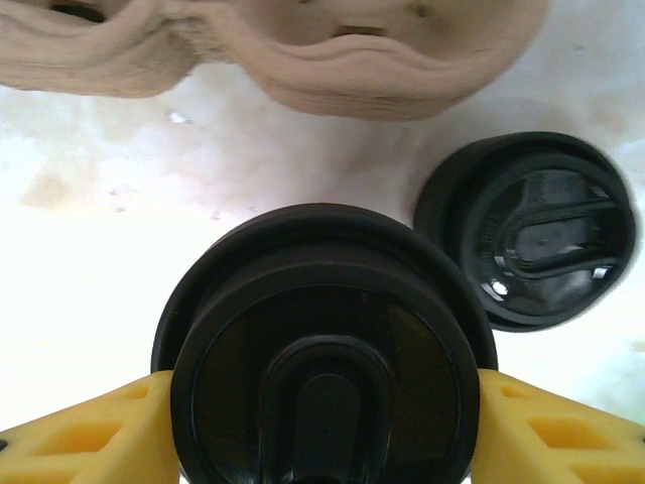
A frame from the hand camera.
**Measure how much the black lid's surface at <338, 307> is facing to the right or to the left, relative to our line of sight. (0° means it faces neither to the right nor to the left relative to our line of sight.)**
Right by 4°

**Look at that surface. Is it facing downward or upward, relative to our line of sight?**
Down

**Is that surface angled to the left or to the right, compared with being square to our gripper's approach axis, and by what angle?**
Right by 2°

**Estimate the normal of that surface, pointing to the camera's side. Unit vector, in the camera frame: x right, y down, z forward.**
x=0.03, y=0.13, z=-0.99

